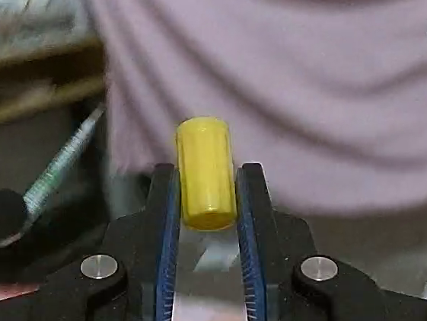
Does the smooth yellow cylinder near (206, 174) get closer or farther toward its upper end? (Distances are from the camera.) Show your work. Ends: upper (199, 117); lower (212, 232)
Axis, lower to upper (right, down, forward): [-0.10, -0.82, 0.56]
Result: farther
